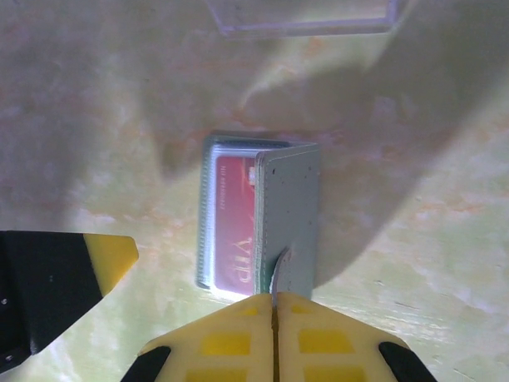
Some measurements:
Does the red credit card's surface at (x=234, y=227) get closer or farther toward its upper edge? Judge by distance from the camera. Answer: Closer.
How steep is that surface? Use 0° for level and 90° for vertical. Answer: 5 degrees.
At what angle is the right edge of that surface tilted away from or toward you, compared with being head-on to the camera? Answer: 26 degrees toward me.
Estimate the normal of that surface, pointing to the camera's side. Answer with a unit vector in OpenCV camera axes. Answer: (-0.38, 0.09, -0.92)
